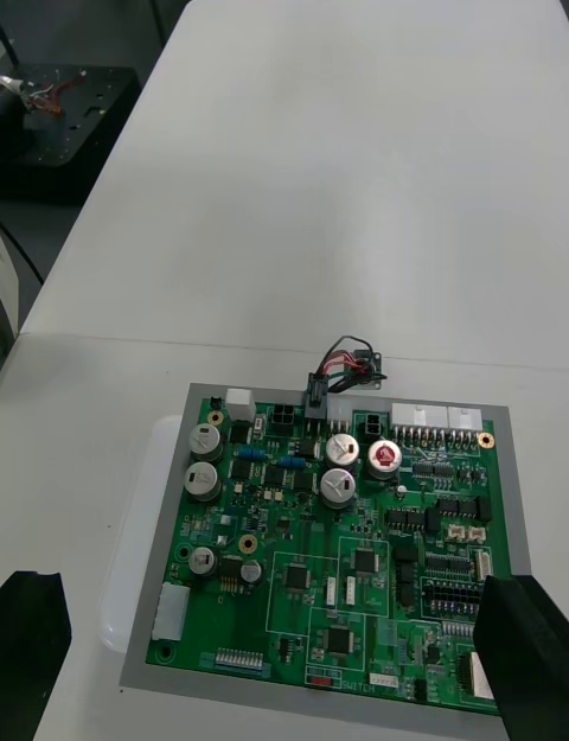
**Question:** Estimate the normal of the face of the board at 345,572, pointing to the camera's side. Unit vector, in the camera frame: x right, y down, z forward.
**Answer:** (-0.06, -0.47, -0.88)

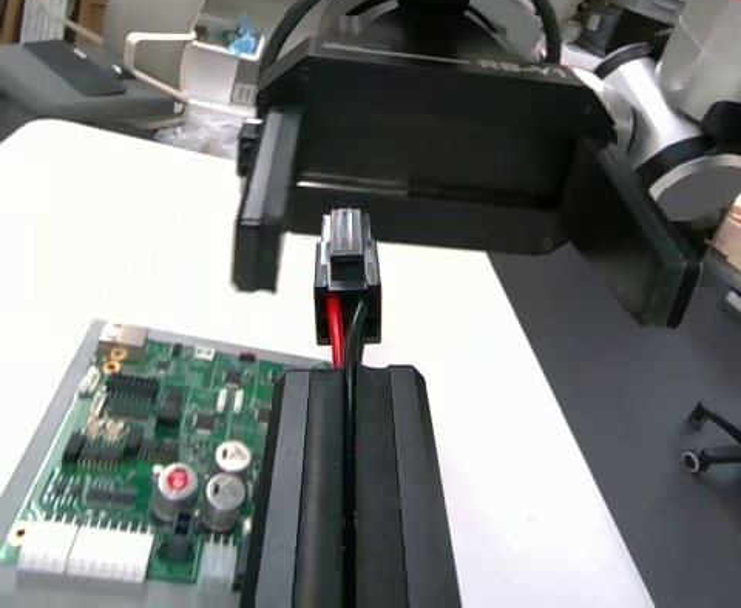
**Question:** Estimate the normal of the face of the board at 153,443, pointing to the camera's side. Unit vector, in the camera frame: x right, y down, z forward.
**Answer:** (0.28, -0.77, -0.57)

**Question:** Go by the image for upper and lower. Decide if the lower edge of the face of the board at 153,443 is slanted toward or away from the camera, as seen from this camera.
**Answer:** toward the camera

